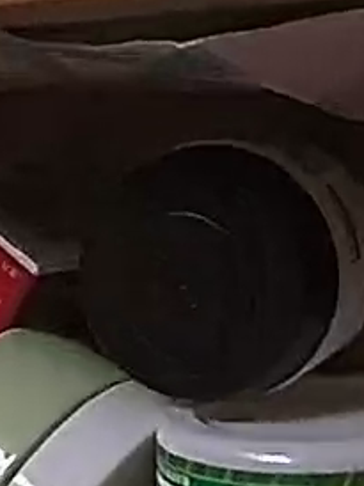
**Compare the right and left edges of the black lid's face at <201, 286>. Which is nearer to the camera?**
The right edge.

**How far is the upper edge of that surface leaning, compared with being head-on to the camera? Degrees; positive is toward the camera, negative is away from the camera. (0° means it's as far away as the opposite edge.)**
5

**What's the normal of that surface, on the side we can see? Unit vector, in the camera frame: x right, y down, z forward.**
x=-0.47, y=0.04, z=-0.88

